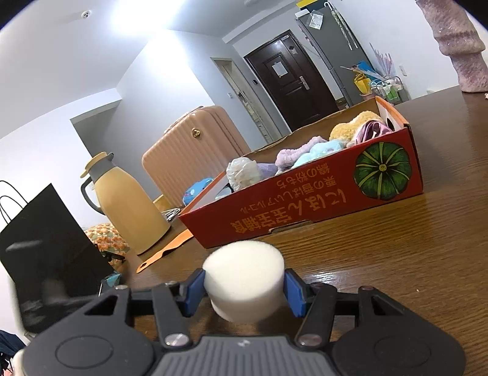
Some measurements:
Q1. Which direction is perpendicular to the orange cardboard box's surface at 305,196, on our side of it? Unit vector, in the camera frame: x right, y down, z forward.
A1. (-0.38, 0.52, -0.77)

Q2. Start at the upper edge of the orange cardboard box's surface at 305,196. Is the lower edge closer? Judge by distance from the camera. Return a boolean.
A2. false

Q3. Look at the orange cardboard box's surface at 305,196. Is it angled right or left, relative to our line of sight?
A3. left

